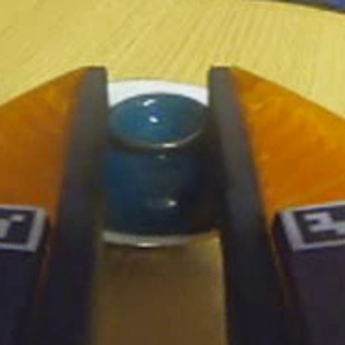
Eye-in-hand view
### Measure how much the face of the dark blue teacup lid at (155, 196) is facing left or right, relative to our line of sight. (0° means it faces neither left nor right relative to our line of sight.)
left by 2 degrees

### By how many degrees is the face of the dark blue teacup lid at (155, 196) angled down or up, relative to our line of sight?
down by 4 degrees

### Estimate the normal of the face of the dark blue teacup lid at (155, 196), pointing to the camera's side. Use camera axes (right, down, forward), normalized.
[-0.01, 0.03, -1.00]

